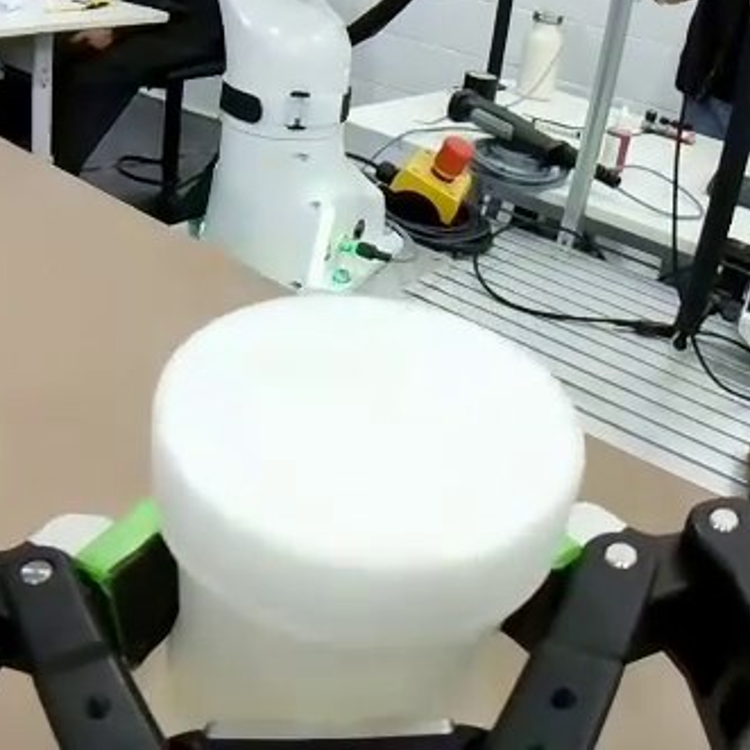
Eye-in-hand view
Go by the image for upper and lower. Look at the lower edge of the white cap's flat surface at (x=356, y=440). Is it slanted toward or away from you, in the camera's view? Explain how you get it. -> Normal (right, down, forward): (0.08, -0.78, -0.62)
Result: Toward me.
